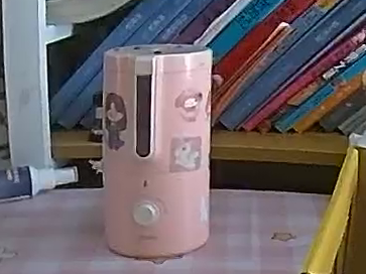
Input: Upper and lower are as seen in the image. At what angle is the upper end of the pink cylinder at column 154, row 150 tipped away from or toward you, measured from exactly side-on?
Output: 14° toward me
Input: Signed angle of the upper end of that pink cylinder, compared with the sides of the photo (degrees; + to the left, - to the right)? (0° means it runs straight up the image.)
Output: 2
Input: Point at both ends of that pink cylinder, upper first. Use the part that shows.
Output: column 151, row 44 and column 160, row 257
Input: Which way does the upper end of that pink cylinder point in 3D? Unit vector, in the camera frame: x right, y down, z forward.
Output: x=-0.04, y=-0.97, z=-0.22
